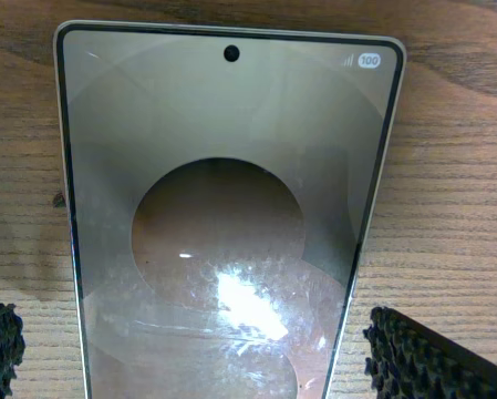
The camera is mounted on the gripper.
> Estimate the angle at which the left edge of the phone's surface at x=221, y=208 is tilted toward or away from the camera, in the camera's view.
Toward by 5°
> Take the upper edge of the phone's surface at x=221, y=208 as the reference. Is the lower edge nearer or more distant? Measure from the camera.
More distant
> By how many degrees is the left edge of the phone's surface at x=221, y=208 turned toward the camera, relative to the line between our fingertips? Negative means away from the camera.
2
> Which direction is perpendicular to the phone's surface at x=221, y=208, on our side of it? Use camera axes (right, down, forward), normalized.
(0.15, 0.34, -0.93)
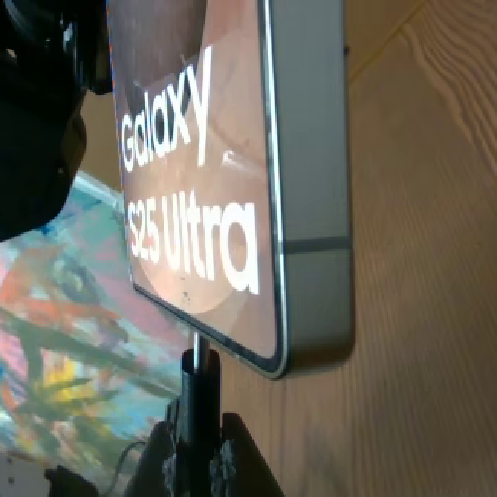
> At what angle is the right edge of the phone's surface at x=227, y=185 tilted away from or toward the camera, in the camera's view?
Toward by 68°
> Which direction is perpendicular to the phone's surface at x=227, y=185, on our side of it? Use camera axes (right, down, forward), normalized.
(-0.91, 0.10, -0.41)
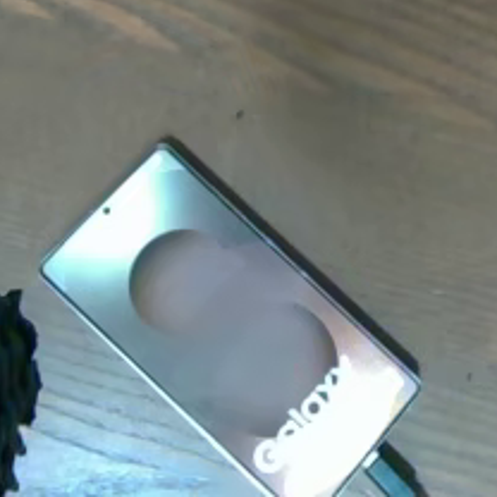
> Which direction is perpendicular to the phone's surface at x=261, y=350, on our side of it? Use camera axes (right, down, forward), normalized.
(-0.08, 0.02, -1.00)
